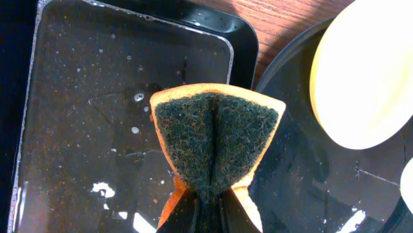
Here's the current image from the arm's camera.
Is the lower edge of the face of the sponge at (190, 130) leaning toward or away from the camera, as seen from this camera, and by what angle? away from the camera by 10 deg
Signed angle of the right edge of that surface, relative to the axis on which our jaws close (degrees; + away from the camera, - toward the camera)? 2
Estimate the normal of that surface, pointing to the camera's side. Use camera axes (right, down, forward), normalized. x=0.02, y=0.11, z=-0.99
